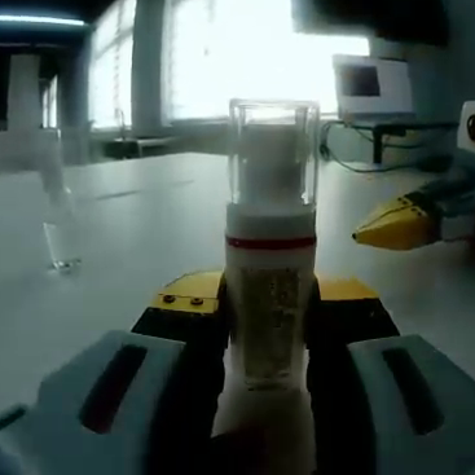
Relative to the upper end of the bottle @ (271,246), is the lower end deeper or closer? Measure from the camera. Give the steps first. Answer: Ends: lower (265,389); upper (274,100)
Axis, upper to lower (right, down, forward): (0.00, 0.95, 0.31)
Result: Deeper
